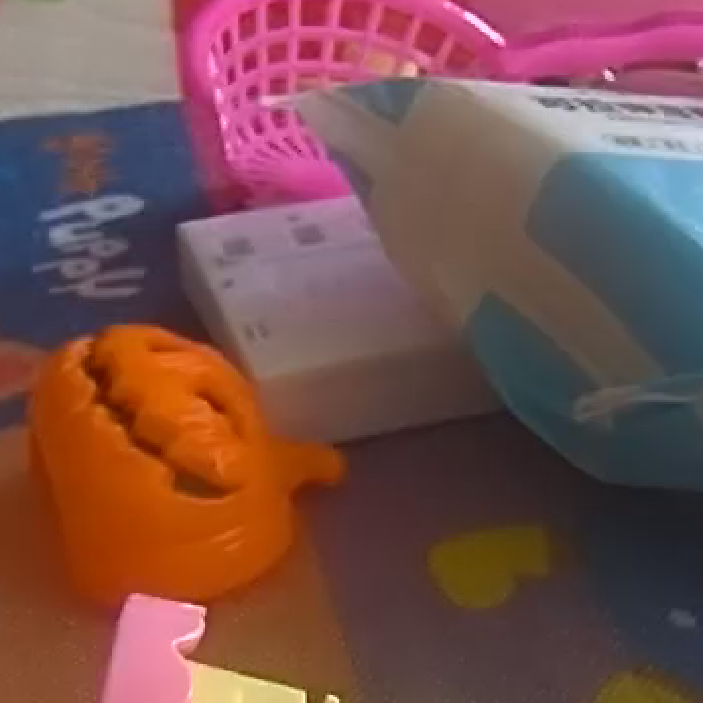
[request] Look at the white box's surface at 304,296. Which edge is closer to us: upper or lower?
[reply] lower
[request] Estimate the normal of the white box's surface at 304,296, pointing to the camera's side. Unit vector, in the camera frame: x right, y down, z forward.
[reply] (-0.04, -0.89, -0.46)
